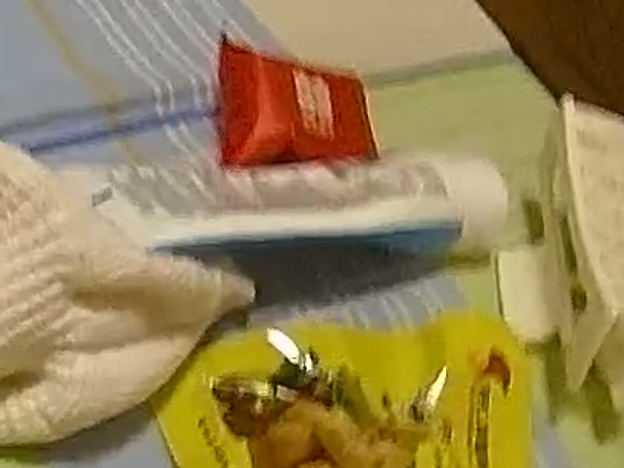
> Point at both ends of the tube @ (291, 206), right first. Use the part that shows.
(518, 208) and (61, 211)
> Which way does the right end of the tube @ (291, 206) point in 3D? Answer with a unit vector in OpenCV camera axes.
x=0.84, y=-0.03, z=0.54
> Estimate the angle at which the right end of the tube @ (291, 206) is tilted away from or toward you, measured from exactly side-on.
away from me by 33°
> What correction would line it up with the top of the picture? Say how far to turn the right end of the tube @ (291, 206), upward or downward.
0°
